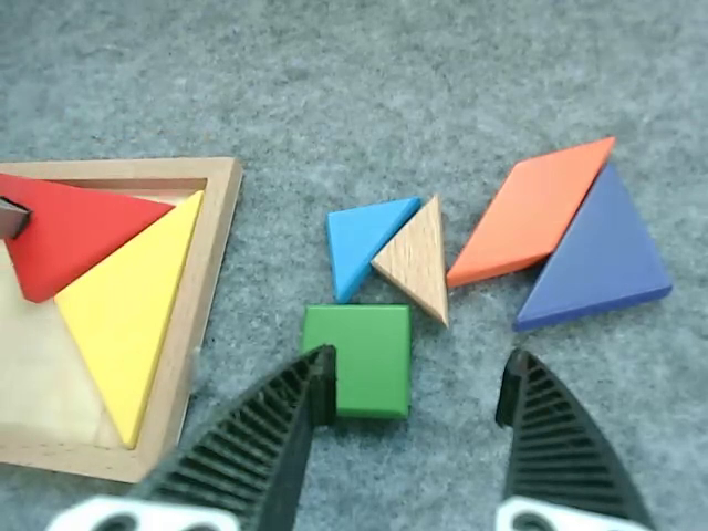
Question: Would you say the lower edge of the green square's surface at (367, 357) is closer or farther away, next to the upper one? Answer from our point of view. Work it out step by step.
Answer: Normal (right, down, forward): x=-0.19, y=-0.41, z=-0.89
Result: closer

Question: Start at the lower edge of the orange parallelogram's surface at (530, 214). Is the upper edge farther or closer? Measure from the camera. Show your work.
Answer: Normal (right, down, forward): x=-0.22, y=-0.39, z=-0.89
Result: farther

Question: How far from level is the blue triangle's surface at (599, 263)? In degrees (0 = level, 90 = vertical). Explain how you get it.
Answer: Normal (right, down, forward): x=-0.24, y=-0.40, z=-0.88
Up: x=-0.22, y=-0.39, z=-0.89
Result: 1 degree

